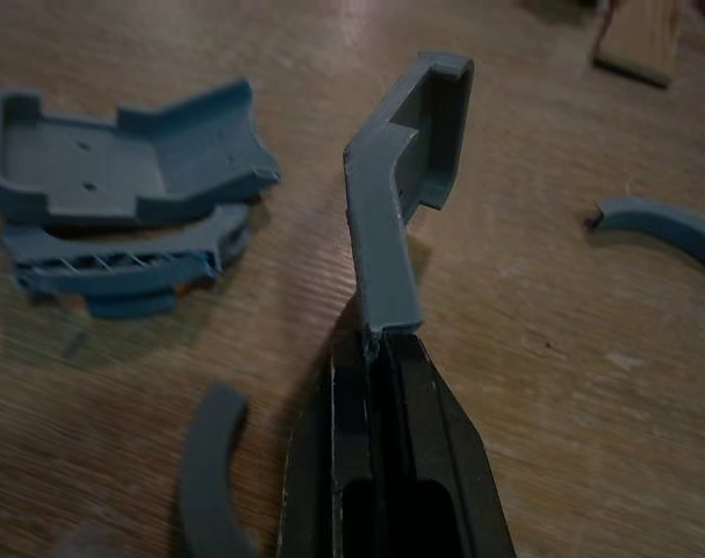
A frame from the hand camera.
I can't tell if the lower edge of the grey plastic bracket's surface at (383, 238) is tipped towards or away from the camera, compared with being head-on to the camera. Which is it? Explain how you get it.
Normal (right, down, forward): [0.00, -0.46, -0.89]
Result: Towards.

